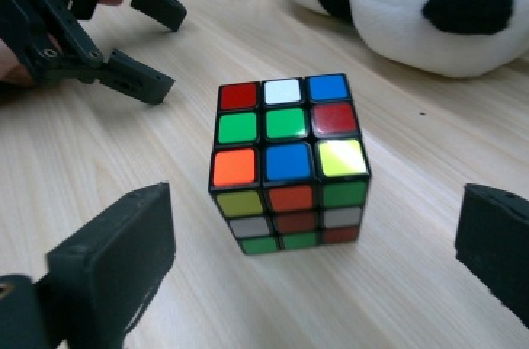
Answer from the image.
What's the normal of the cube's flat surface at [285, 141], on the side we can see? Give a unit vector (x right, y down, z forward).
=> (-0.13, -0.57, -0.81)
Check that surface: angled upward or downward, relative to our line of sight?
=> Upward.
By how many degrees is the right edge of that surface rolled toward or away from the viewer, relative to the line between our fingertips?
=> Toward the viewer by 4°.
